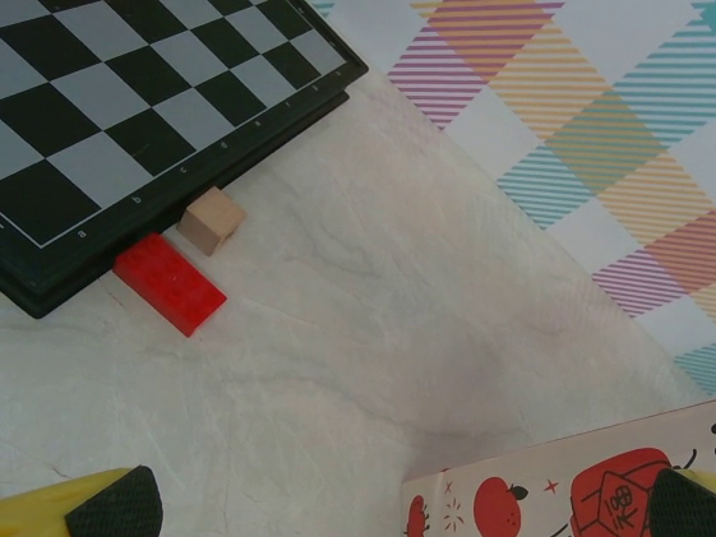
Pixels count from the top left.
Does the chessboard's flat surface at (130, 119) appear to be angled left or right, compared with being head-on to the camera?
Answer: Right.
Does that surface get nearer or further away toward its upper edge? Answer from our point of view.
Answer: Further away.
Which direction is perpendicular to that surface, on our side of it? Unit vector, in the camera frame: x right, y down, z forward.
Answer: x=0.49, y=-0.44, z=-0.75
